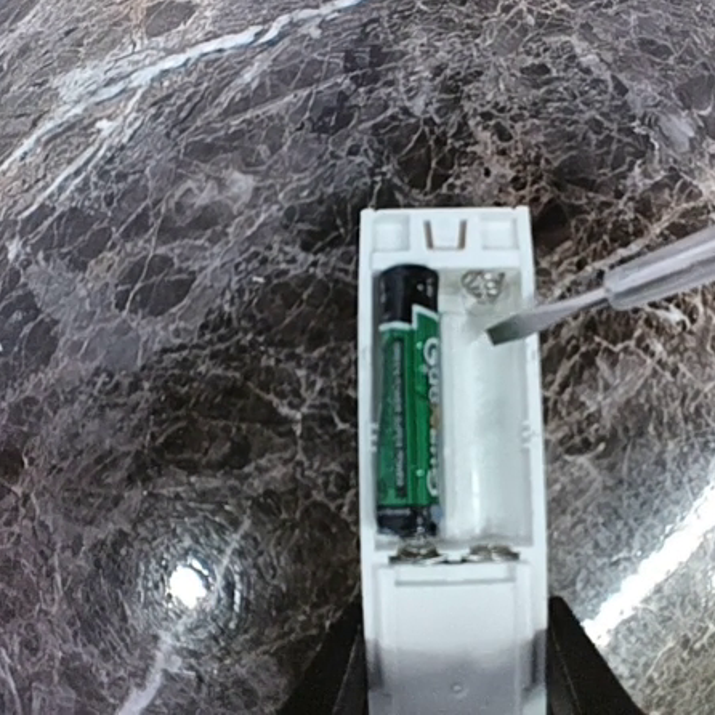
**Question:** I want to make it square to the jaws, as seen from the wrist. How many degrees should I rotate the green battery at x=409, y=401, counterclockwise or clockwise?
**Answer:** Turn it 1° counterclockwise

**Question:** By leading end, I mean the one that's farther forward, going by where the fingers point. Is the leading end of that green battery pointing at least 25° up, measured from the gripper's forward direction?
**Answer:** Yes

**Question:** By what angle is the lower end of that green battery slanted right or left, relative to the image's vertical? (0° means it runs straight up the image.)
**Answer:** 1° left

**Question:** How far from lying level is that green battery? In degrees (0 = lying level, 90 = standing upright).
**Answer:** 5°

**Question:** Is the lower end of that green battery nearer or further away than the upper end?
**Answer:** Nearer

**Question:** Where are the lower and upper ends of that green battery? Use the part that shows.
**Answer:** x=409, y=537 and x=411, y=265

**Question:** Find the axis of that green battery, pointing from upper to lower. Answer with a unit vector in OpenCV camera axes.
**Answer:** (-0.04, 0.96, -0.27)

